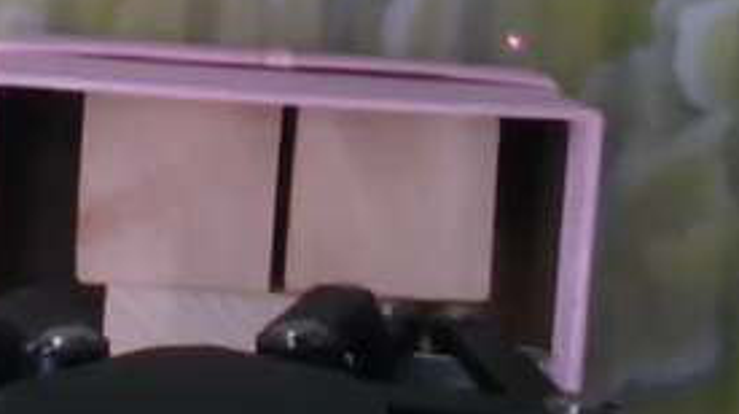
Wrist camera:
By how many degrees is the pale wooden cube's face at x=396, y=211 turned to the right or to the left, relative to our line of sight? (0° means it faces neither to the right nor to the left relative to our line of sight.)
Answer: right by 10°
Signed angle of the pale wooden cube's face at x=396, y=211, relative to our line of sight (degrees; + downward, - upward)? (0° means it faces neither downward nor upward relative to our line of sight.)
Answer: 16
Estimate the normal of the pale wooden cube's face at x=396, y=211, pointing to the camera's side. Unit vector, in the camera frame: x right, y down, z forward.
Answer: x=0.14, y=0.28, z=-0.95
